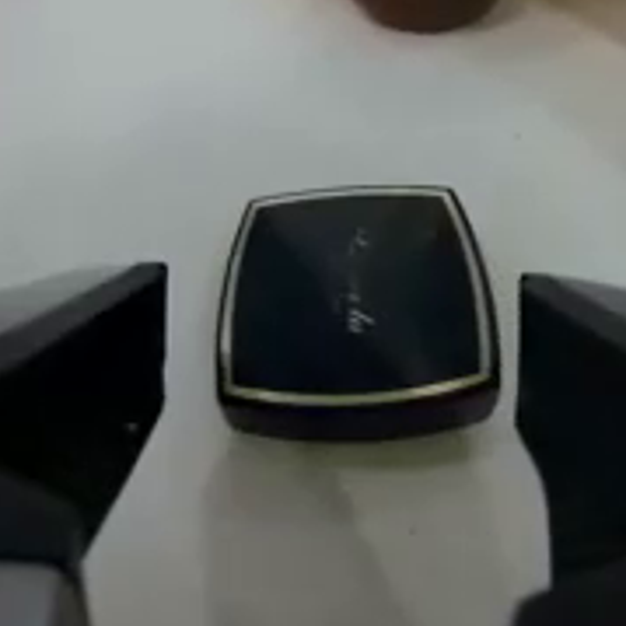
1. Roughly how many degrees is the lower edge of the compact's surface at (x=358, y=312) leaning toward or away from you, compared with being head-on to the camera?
Toward by 31°
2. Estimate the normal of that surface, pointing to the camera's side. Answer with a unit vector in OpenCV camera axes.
x=-0.11, y=-0.51, z=-0.85
